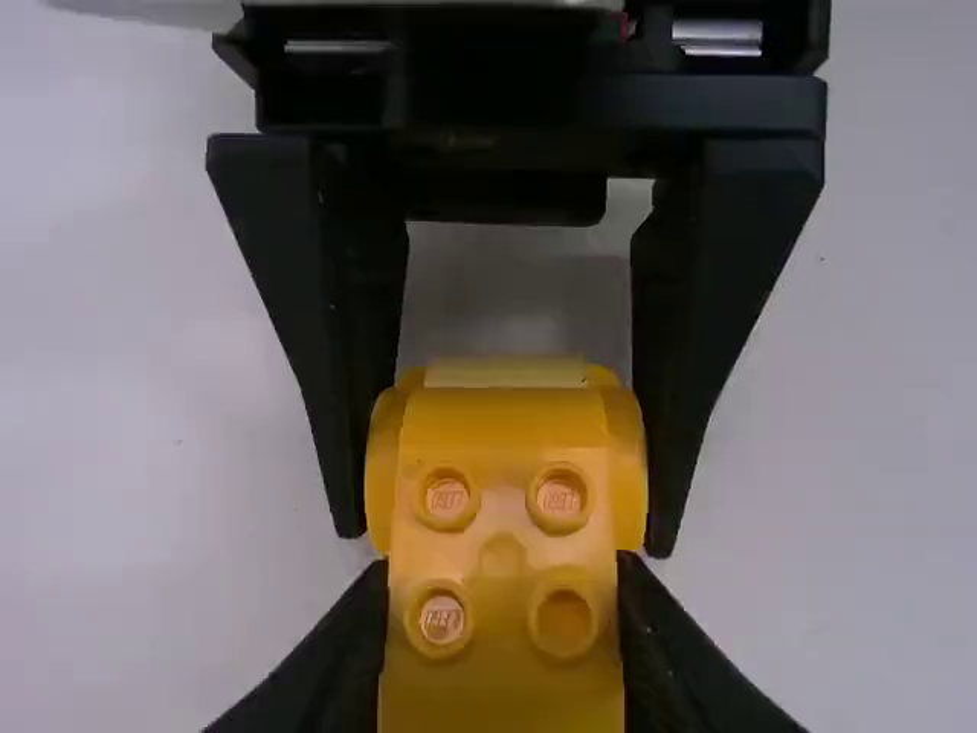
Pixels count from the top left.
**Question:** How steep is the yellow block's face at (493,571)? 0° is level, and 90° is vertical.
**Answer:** 2 degrees.

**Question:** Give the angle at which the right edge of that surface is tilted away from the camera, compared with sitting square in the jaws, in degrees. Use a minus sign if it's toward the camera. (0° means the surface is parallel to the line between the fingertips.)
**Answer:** 1

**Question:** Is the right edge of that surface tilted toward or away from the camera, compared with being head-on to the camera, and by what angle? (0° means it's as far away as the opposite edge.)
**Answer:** 0 degrees.

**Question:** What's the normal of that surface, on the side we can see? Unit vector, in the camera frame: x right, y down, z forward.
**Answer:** [-0.01, -0.43, -0.90]

